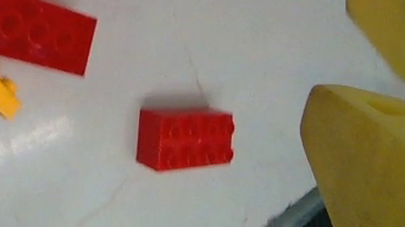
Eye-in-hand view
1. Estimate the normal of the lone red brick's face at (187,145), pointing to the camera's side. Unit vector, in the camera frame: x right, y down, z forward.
x=0.73, y=0.14, z=-0.67
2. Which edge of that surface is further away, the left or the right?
Right
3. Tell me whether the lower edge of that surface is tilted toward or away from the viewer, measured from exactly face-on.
Away
